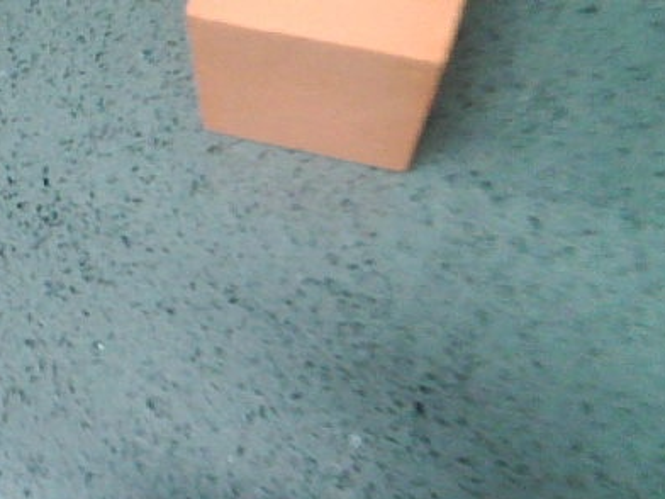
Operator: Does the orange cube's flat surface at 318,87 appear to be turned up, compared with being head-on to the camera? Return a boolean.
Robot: False
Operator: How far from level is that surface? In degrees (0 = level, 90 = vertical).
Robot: 90°
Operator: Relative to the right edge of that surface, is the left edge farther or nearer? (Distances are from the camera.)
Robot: Farther
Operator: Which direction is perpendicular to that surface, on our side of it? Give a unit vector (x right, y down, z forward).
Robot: x=-0.23, y=0.92, z=-0.33
